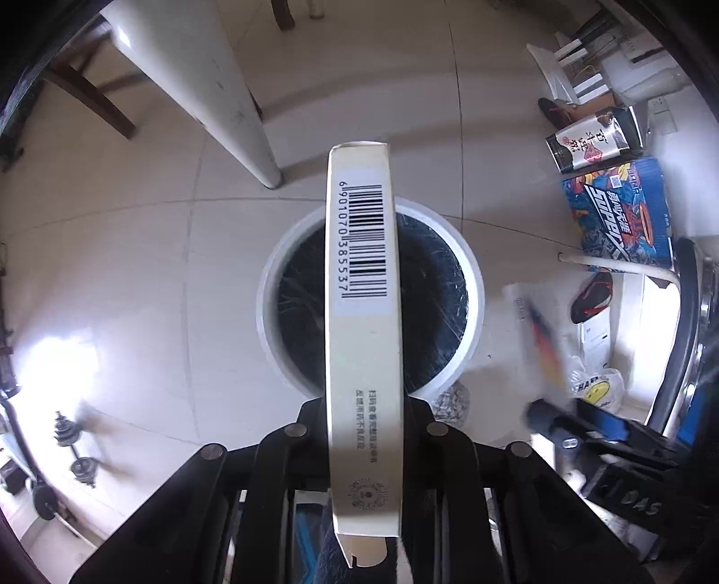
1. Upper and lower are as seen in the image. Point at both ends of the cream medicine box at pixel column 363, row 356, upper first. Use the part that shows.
column 359, row 142 and column 367, row 566
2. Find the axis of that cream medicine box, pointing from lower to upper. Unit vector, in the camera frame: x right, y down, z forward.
[-0.02, -0.98, 0.18]
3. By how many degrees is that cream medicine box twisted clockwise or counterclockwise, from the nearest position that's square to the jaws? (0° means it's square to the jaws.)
counterclockwise by 2 degrees
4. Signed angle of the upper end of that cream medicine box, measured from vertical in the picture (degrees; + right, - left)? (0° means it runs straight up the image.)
-1
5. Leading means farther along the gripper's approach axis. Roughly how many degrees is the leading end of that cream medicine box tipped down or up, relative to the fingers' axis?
up by 68 degrees
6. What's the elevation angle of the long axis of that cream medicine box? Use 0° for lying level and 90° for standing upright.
15 degrees
